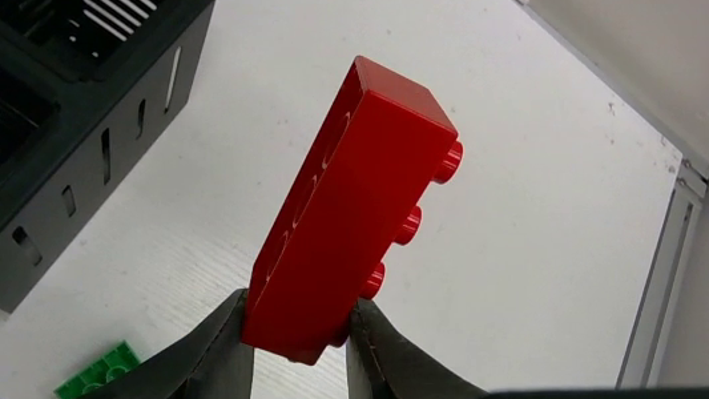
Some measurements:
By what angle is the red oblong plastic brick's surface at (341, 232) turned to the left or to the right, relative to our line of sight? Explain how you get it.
Normal (right, down, forward): [0.05, 0.42, -0.91]
Result: 2 degrees right

